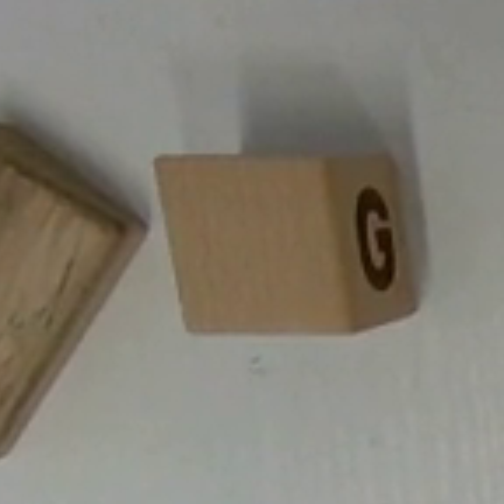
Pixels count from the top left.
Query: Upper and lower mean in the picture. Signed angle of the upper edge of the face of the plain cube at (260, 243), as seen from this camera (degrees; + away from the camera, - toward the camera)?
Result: -7
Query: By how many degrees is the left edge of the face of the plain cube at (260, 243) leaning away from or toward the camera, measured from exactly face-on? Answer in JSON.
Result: {"direction": "away", "degrees": 26}
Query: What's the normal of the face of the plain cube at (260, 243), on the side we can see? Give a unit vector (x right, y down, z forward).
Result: [-0.44, 0.11, -0.89]
